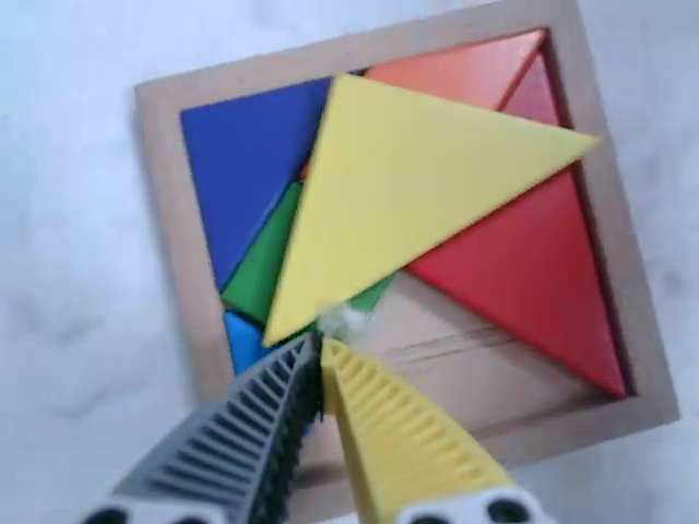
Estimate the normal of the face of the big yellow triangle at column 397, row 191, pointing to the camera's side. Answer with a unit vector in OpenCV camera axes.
[0.01, -0.09, -1.00]
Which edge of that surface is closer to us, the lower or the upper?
Lower.
